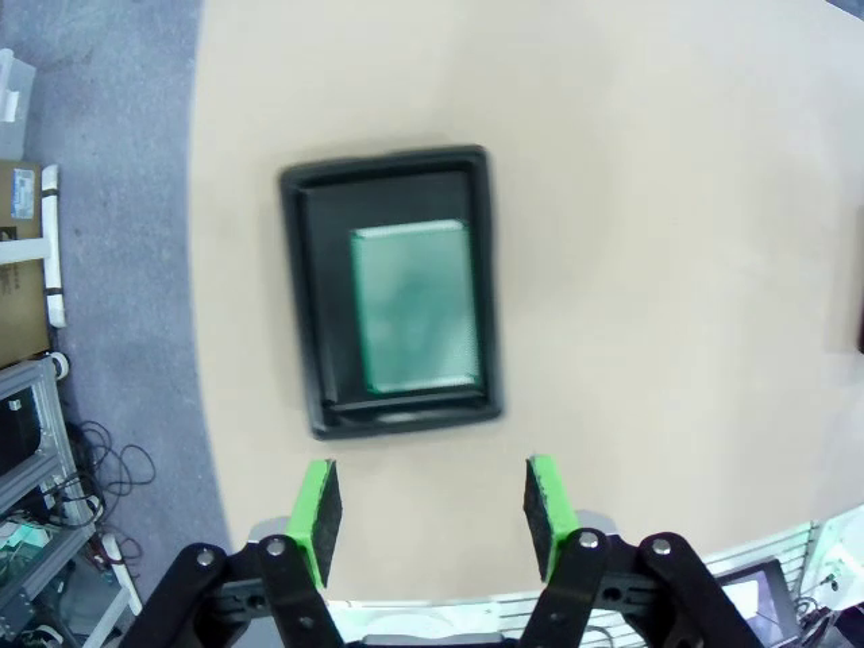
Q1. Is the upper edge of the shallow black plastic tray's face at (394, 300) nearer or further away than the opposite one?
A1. Nearer.

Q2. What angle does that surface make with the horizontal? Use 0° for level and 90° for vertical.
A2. 1°.

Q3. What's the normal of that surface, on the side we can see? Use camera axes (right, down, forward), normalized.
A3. [0.05, 0.21, -0.98]

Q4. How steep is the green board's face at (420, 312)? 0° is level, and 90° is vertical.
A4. 1°.

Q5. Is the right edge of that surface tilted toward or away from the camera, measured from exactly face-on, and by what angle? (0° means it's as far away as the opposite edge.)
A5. Away from the camera by 1°.

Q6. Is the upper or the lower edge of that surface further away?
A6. The lower edge.

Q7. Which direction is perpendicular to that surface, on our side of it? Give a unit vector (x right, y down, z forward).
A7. [0.05, 0.21, -0.98]

